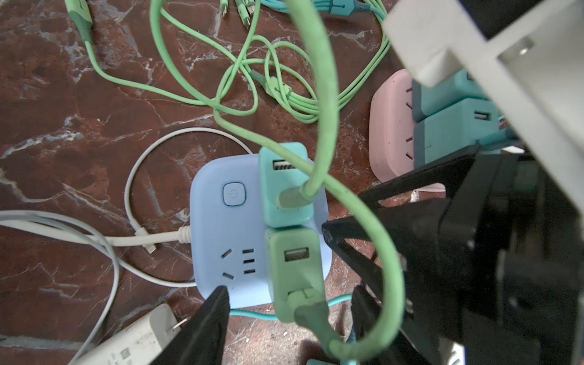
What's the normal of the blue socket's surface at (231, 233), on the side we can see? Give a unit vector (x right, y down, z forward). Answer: [0.14, -0.11, -0.98]
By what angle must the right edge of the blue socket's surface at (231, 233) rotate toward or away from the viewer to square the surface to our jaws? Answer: Turn it 7° toward the viewer
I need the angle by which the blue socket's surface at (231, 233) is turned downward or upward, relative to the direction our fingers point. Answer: 33° up
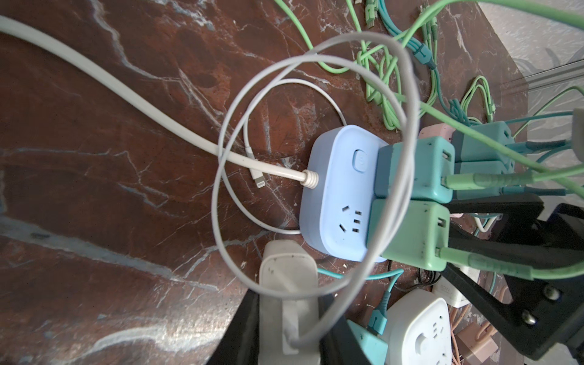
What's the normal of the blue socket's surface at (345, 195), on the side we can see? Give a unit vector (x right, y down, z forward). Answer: [0.50, -0.02, -0.87]
